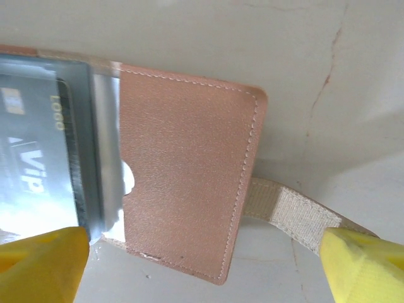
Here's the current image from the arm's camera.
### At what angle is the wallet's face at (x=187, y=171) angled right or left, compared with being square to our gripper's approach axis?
13 deg left

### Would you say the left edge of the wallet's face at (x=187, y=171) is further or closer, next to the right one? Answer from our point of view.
further

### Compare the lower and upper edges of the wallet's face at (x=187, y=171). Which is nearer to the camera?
upper

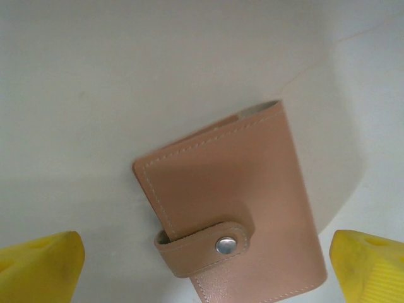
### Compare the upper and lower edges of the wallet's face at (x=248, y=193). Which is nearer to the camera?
upper

